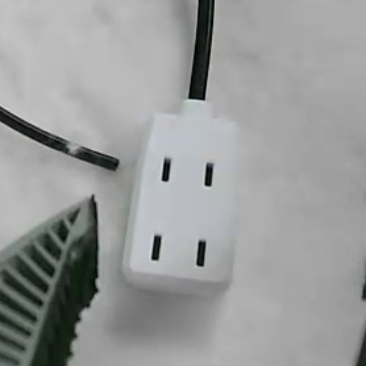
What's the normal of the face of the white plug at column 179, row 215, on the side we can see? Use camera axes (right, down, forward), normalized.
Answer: [0.00, -0.26, -0.97]
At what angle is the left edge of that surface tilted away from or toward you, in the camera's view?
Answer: 0°
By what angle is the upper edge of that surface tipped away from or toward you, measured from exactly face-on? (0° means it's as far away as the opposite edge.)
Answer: 12° away
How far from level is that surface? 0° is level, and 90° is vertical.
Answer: 3°
